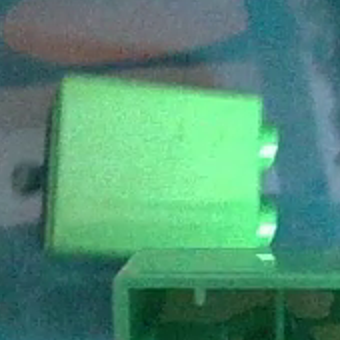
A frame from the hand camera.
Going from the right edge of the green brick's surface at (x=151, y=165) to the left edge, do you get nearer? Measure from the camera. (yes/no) Yes.
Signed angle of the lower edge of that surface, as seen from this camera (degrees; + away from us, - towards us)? -9
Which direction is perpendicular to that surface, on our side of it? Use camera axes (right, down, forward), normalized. (0.23, -0.14, -0.96)
